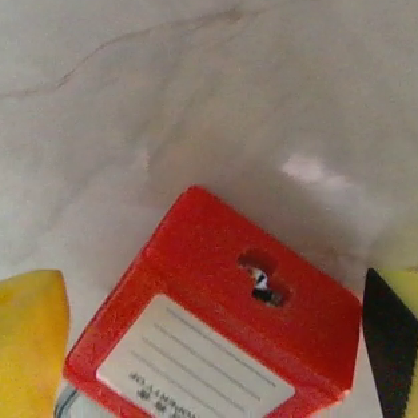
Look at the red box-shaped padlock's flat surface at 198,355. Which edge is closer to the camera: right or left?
right
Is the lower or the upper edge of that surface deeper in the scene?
lower
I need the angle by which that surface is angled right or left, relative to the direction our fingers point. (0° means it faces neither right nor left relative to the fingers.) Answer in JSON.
{"direction": "left", "degrees": 16}
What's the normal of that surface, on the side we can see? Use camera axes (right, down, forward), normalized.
x=-0.29, y=0.53, z=-0.80
